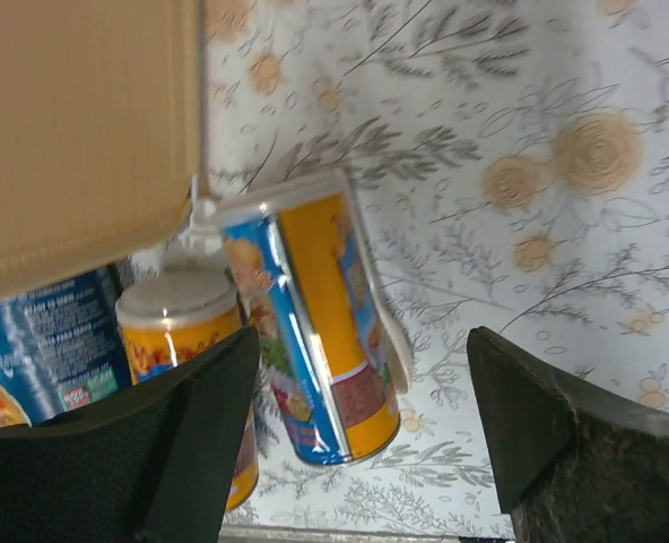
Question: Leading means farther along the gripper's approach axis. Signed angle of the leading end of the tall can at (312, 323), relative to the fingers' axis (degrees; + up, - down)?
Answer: 55

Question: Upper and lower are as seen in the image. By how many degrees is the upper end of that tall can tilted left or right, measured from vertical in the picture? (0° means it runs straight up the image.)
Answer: 17 degrees left

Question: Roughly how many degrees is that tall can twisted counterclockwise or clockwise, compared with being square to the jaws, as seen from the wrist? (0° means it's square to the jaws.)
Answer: 17 degrees counterclockwise

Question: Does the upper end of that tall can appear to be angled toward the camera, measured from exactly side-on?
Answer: yes

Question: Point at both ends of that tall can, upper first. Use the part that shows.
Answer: (271, 190) and (355, 461)

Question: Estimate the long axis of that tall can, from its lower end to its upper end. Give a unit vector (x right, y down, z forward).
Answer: (-0.27, -0.94, -0.22)

